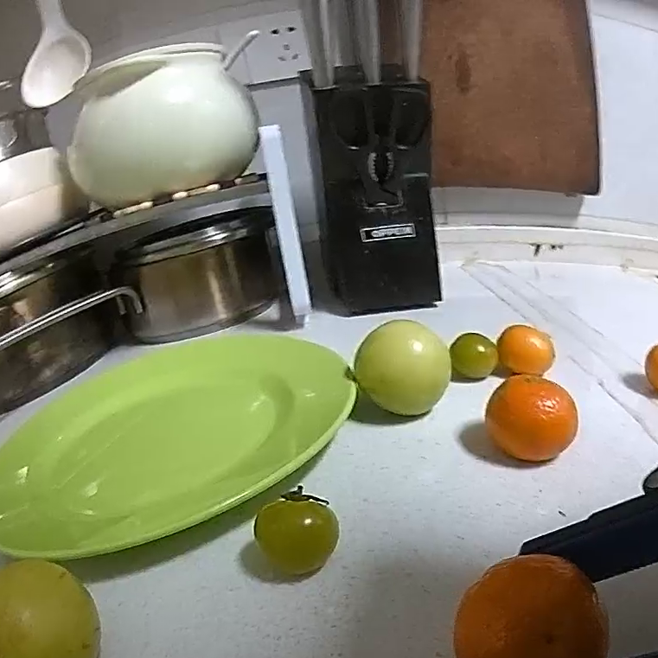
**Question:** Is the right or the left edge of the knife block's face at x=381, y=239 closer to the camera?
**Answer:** left

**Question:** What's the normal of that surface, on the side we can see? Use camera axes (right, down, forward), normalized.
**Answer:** [0.08, 0.16, -0.98]

